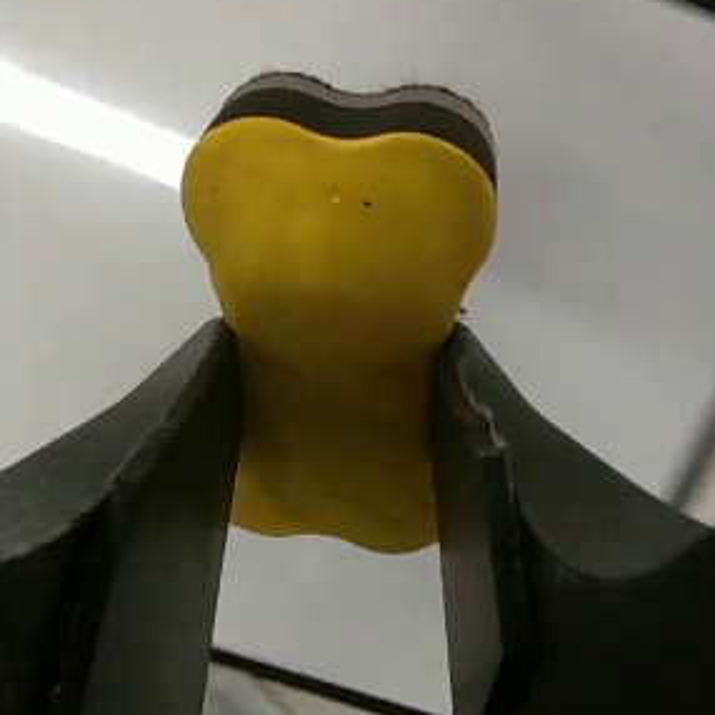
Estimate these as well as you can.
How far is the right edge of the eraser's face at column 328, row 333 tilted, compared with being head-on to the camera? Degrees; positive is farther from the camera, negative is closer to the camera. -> -4
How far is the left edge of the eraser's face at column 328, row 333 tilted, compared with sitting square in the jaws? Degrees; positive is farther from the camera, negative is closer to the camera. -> 0
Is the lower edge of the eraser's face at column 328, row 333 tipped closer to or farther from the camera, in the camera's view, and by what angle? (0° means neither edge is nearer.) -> farther by 38 degrees
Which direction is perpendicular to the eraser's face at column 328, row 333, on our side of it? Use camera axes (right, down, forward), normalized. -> [-0.03, 0.63, -0.77]
